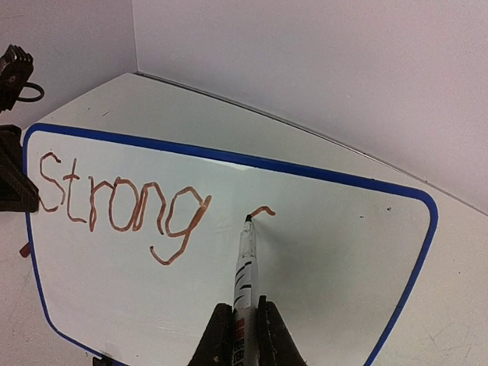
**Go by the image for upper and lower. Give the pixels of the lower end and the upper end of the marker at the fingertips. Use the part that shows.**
(244, 365) and (248, 214)

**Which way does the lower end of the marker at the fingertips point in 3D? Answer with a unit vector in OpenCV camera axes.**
x=-0.02, y=0.35, z=-0.94

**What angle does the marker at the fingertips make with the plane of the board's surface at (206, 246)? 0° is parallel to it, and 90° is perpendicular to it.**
80°.

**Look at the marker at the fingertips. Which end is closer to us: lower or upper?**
Lower.

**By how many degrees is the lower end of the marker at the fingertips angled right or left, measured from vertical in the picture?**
1° left.

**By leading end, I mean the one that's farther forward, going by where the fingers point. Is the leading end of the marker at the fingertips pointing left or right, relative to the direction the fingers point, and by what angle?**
2° right.

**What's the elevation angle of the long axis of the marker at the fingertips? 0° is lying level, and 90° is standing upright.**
24°.

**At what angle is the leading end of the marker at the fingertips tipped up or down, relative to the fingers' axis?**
6° down.

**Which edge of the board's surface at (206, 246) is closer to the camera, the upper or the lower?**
Upper.

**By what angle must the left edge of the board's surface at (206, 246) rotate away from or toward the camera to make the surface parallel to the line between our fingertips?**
Turn it 7° toward the camera.

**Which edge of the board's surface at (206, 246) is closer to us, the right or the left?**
Right.

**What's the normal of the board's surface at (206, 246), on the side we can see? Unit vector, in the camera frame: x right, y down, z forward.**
x=-0.11, y=0.22, z=-0.97

